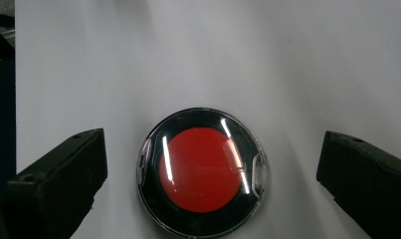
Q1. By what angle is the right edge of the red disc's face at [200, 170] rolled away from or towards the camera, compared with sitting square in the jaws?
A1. towards the camera by 5°

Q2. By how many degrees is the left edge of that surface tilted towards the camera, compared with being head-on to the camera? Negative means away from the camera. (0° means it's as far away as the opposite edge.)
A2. -2

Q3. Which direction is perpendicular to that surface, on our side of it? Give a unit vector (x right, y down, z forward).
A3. [-0.03, -0.30, -0.95]

